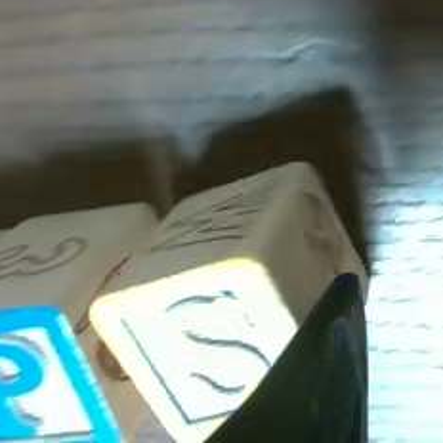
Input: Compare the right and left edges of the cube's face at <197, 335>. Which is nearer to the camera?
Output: Right.
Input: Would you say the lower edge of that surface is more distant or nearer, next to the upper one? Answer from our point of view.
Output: More distant.
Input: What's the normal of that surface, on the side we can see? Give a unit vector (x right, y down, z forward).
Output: (-0.36, 0.51, -0.78)
